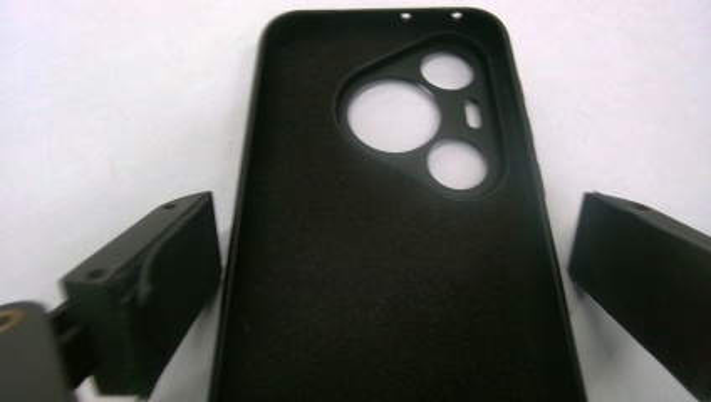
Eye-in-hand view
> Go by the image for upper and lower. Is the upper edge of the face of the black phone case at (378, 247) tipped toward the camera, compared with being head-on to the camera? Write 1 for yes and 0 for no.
0
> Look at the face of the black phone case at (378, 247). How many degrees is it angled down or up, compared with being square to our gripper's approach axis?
40 deg up
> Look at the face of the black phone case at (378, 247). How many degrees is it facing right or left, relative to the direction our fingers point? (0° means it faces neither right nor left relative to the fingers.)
1 deg left
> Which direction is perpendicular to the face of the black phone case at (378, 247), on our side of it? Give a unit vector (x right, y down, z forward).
[-0.01, -0.39, -0.92]
